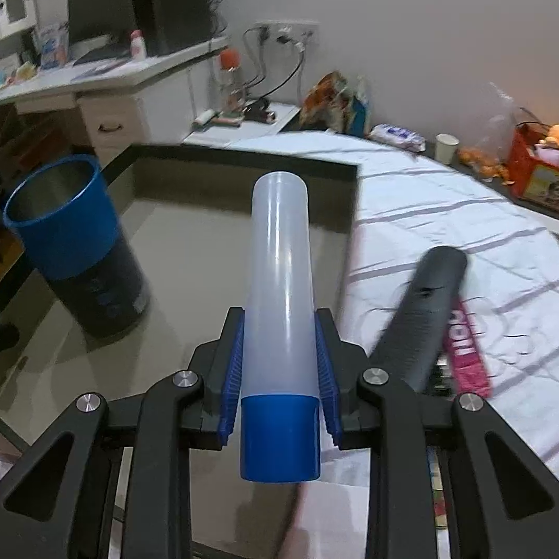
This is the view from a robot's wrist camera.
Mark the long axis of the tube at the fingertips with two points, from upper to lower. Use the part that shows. (281, 171) and (280, 483)
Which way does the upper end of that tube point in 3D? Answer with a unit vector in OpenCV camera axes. [0.00, -0.83, 0.55]
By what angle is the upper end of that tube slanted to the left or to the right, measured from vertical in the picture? 0°
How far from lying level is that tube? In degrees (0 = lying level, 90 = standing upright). 5°
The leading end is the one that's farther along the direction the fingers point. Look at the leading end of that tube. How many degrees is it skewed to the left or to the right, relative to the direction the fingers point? right by 1°
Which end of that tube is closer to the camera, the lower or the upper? lower
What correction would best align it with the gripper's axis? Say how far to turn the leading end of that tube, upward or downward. turn it down by 34°
